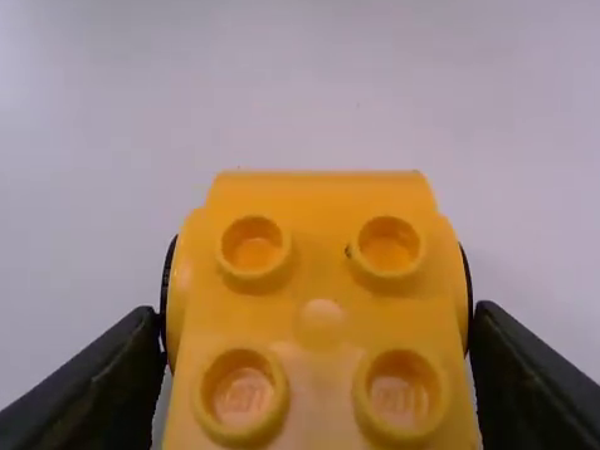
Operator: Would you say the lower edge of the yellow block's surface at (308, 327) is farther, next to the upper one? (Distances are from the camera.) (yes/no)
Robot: no
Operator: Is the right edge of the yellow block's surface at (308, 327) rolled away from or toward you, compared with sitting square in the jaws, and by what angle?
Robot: 2 degrees away from me
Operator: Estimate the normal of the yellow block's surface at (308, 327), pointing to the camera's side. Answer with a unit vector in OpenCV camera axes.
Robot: x=-0.01, y=-0.53, z=-0.85
